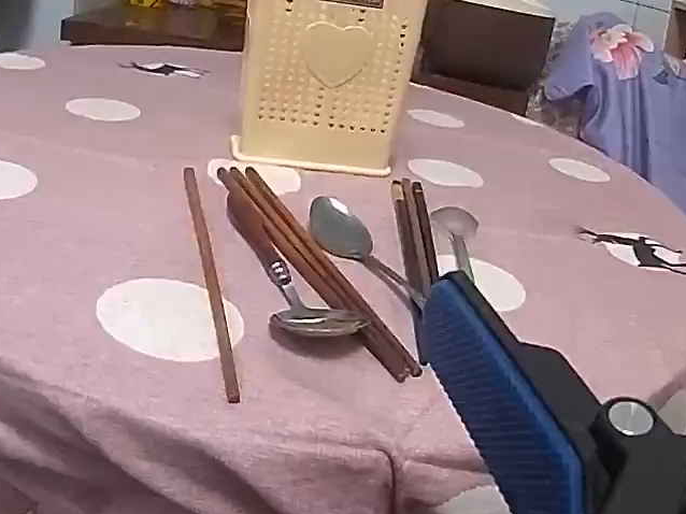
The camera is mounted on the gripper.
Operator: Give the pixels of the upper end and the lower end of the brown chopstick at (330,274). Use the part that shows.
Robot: (244,171) and (416,376)
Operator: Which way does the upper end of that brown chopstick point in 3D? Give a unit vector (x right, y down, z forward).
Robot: (-0.45, -0.49, 0.75)
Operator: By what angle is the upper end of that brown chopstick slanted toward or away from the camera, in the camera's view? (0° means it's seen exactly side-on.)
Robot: Away from the camera by 51 degrees
